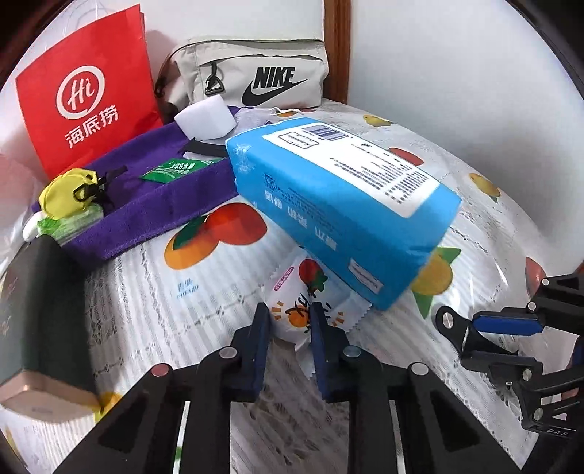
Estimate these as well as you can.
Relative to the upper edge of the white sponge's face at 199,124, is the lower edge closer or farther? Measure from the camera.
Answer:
Farther
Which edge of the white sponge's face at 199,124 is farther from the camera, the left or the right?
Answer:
Left
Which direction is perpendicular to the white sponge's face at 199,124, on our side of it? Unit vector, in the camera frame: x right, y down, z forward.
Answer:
x=-0.45, y=0.73, z=-0.52
